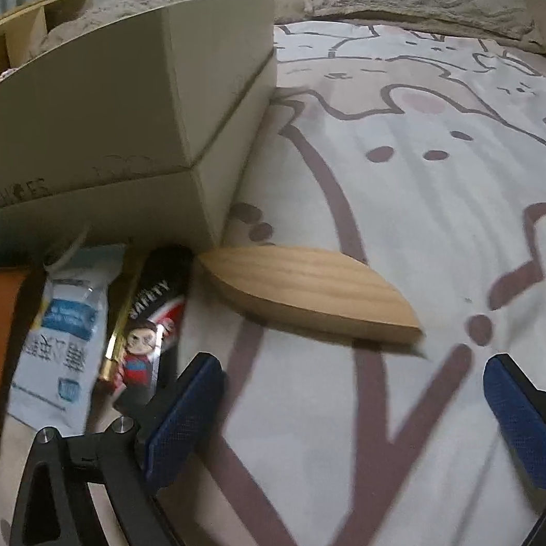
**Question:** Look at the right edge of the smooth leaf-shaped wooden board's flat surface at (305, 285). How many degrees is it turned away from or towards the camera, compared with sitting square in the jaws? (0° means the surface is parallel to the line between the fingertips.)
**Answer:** Towards the camera by 2 degrees

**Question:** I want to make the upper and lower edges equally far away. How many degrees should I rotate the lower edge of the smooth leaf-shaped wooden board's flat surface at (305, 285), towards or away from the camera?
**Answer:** Turn it away from the camera by 38 degrees

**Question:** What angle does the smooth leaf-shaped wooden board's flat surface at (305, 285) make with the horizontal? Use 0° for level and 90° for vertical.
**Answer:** 3 degrees

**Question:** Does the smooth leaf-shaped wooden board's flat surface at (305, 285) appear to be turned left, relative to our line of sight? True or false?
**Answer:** True

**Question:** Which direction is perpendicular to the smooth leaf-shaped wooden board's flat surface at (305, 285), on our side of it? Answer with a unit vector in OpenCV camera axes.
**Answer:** x=-0.22, y=-0.65, z=-0.73

